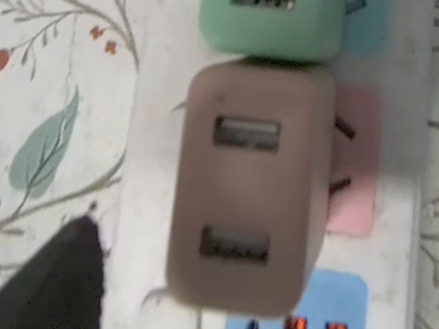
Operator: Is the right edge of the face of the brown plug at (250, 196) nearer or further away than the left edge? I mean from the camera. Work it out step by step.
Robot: Normal (right, down, forward): [-0.22, 0.21, -0.95]
Result: Nearer.
